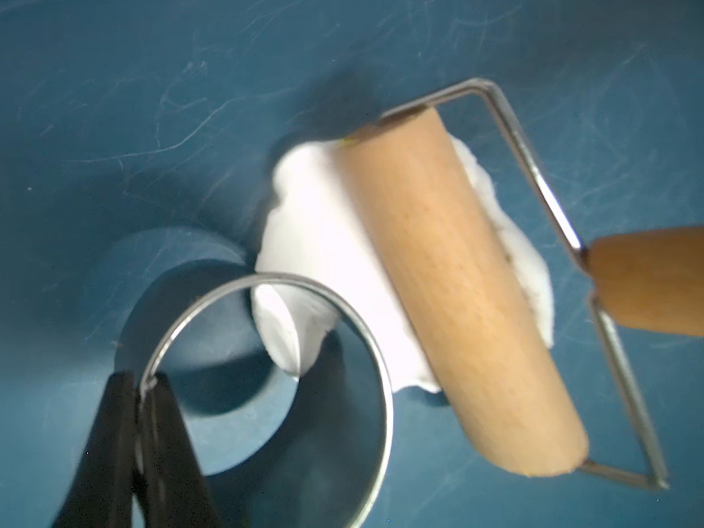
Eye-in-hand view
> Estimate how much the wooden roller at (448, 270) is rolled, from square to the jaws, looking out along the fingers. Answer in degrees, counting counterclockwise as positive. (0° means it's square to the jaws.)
29
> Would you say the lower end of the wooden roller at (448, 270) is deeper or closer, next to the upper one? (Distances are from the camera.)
deeper
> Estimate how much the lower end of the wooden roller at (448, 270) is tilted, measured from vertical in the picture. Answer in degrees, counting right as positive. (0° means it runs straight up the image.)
25
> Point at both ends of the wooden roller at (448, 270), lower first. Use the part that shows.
(546, 476) and (378, 121)
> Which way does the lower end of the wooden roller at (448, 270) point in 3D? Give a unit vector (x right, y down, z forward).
[0.36, 0.86, 0.36]
